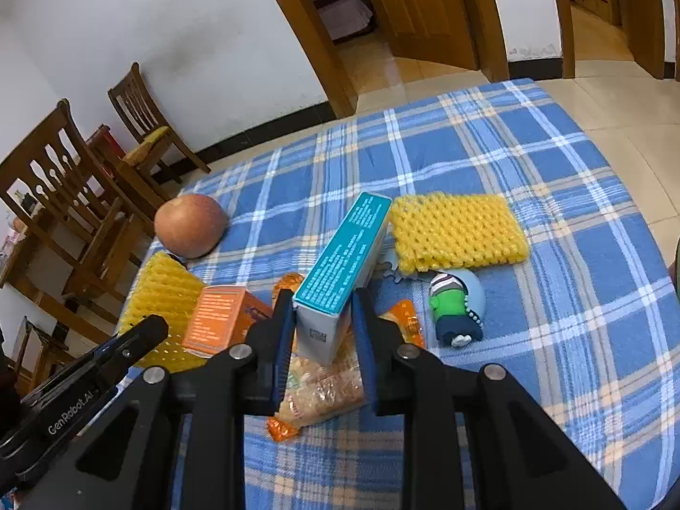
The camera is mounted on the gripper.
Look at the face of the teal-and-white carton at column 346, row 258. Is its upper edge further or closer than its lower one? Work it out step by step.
Normal (right, down, forward): (0.05, -0.67, -0.74)
Result: further

